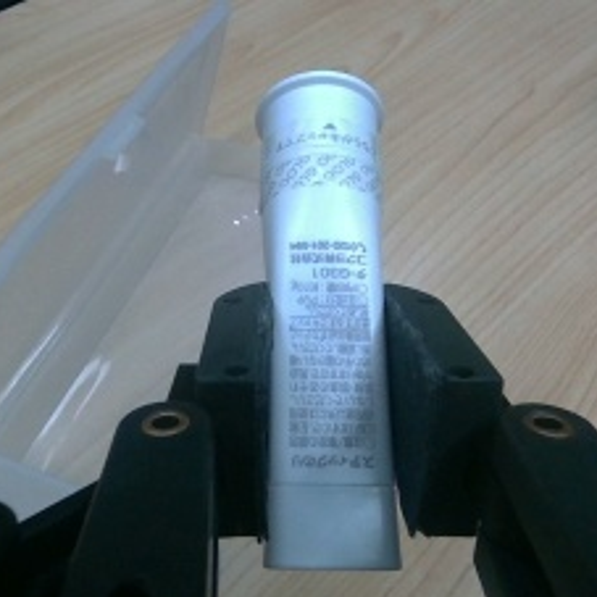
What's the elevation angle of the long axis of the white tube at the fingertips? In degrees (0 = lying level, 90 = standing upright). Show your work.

Ends: upper x=311, y=72; lower x=337, y=569
Axis, lower to upper (right, down, forward): (-0.03, -0.92, 0.40)
Up: (-0.05, -0.62, -0.78)
Result: 15°.

